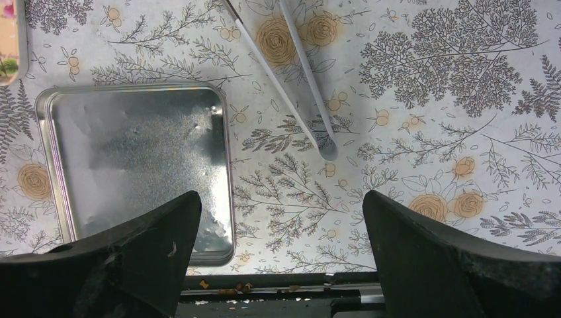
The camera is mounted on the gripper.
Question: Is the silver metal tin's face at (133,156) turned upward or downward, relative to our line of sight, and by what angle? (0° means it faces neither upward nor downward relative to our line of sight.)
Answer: downward by 13 degrees

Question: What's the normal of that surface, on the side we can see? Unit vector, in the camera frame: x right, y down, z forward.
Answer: [-0.07, 0.20, -0.98]

